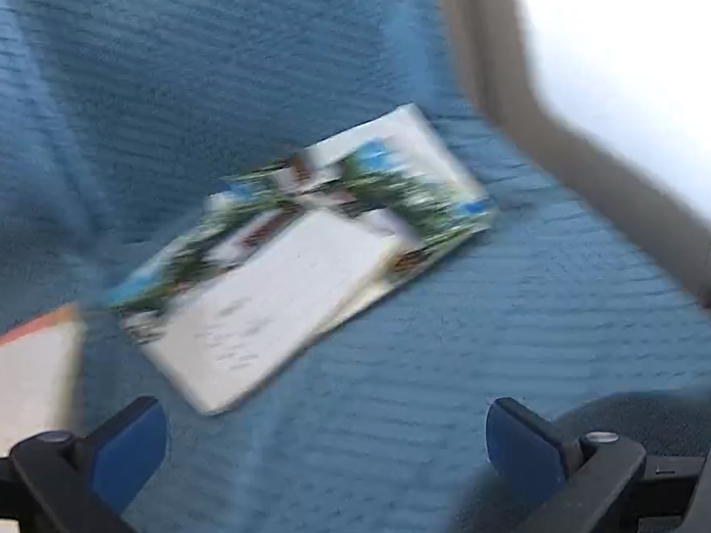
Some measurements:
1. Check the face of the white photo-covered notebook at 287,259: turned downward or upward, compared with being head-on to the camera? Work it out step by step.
Normal (right, down, forward): [-0.26, -0.72, -0.65]
Result: upward
